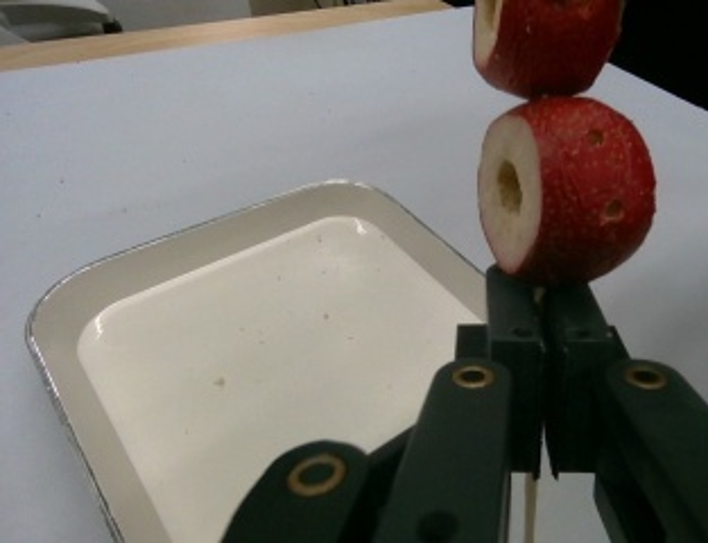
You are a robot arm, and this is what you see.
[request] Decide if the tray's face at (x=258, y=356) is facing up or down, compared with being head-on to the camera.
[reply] Up
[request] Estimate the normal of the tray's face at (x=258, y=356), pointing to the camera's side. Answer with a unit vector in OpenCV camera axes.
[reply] (-0.03, -0.70, -0.71)
